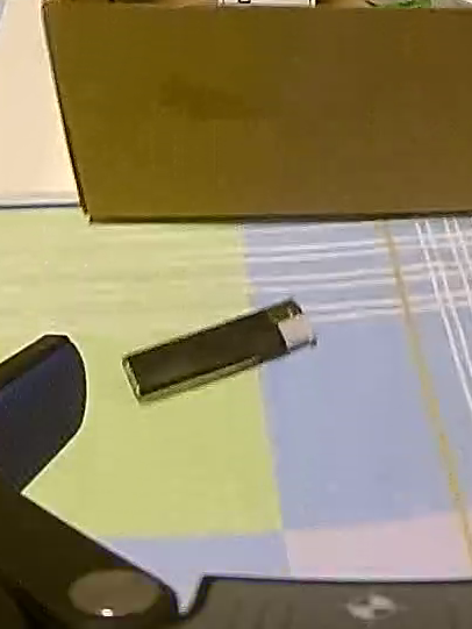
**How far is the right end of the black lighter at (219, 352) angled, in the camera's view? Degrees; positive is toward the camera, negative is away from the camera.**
-10

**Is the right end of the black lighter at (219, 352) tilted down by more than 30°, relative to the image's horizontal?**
no

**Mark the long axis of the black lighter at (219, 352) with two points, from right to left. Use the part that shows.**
(309, 318) and (129, 384)

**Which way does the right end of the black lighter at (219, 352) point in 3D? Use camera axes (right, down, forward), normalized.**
(0.92, -0.34, 0.20)

